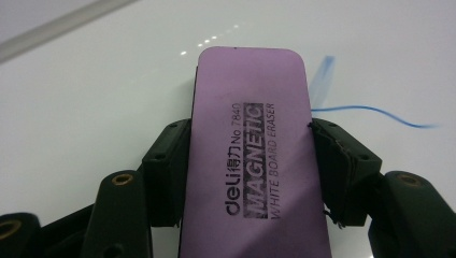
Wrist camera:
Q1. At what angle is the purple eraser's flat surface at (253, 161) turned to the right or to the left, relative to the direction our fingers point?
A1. 2 deg right

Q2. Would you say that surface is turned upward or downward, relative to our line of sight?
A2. up

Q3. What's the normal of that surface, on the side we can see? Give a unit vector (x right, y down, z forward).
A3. (0.02, -0.41, -0.91)

